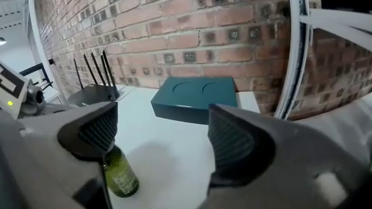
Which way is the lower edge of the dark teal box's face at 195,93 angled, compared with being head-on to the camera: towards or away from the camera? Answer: Towards the camera
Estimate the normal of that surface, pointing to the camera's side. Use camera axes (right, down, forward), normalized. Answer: (-0.12, -0.70, -0.71)
